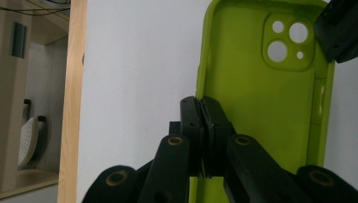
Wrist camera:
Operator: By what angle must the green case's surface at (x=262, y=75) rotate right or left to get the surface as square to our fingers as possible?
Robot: 0 degrees
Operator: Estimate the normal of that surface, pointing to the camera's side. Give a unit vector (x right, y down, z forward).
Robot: [0.00, 0.03, -1.00]
